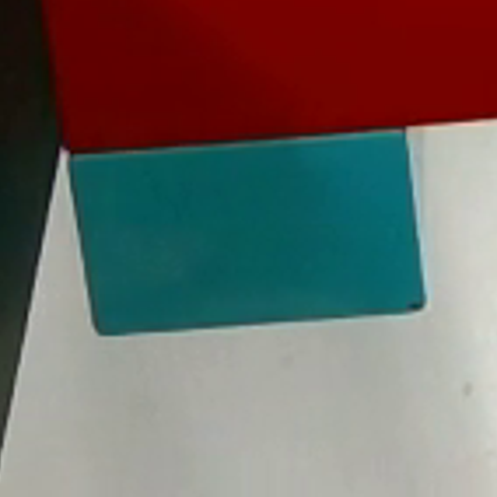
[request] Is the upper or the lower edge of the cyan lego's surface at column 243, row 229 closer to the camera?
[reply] Upper.
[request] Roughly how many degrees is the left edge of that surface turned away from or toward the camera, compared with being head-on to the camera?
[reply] 4 degrees away.
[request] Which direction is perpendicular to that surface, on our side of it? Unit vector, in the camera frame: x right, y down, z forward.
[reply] [-0.05, 0.60, -0.80]
